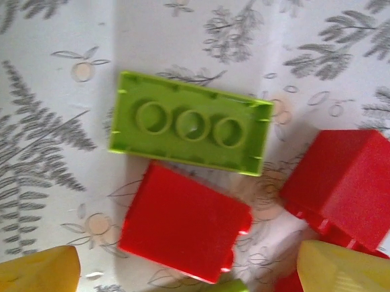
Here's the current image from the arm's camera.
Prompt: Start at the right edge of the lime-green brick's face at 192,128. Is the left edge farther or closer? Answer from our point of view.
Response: closer

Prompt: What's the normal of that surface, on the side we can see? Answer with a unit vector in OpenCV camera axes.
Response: [0.20, 0.00, -0.98]

